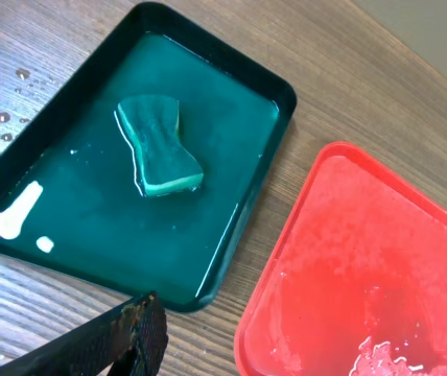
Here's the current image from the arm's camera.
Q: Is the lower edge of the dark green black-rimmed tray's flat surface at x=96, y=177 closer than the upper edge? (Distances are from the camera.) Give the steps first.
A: Normal (right, down, forward): x=0.21, y=-0.29, z=-0.93
Result: yes
